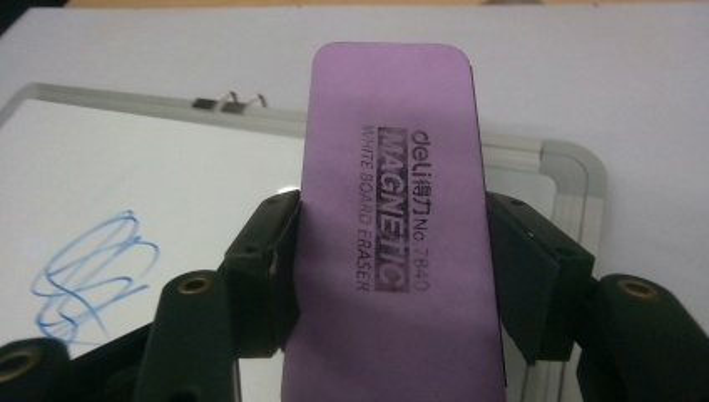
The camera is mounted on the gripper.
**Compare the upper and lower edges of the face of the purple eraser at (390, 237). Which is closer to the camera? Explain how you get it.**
Normal (right, down, forward): x=-0.05, y=-0.30, z=-0.95
Result: Lower

